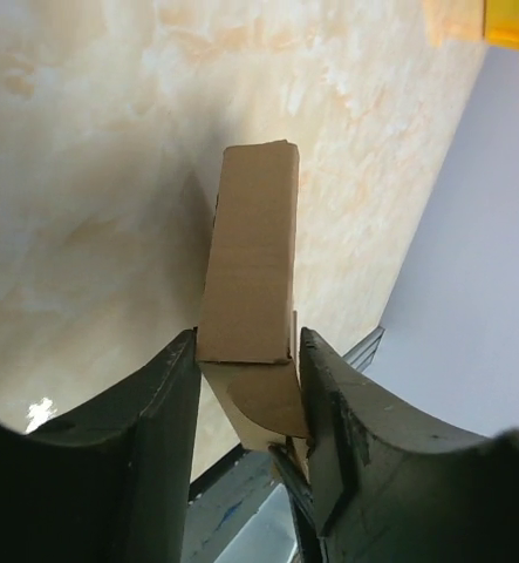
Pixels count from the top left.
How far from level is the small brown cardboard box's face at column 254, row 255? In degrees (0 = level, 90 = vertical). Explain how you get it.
Normal (right, down, forward): (-0.08, -0.42, -0.90)
Up: (0.84, 0.38, -0.39)
Result: 83 deg
